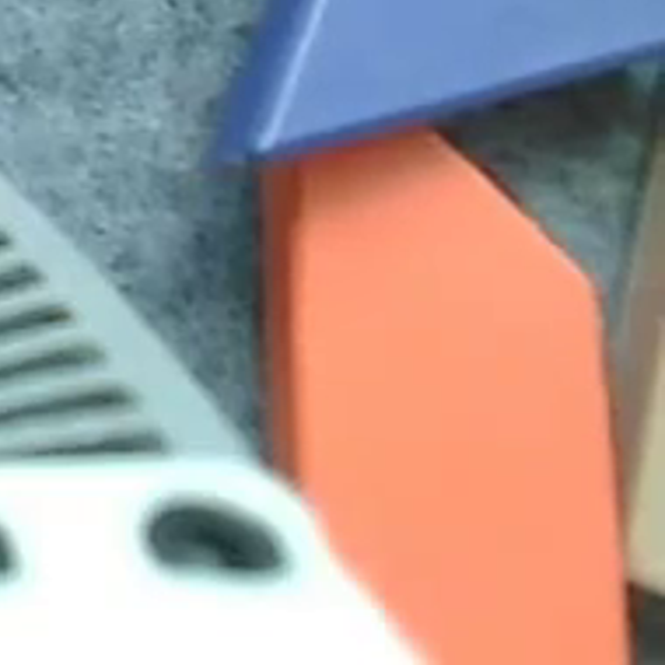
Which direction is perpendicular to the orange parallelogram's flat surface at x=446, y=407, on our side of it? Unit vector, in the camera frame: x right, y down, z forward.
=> [0.32, -0.13, -0.94]
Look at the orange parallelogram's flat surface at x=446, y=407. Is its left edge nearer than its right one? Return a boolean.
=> True
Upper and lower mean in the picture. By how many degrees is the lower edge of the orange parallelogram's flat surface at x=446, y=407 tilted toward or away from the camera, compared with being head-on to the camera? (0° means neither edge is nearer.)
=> 6° toward the camera.
